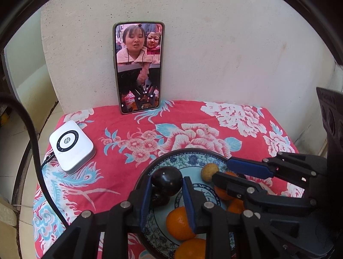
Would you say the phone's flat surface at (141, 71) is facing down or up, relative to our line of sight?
Down.
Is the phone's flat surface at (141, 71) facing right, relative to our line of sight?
Yes.
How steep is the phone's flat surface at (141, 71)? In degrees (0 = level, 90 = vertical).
85 degrees.
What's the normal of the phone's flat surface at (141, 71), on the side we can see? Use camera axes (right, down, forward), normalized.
x=0.40, y=0.61, z=-0.68
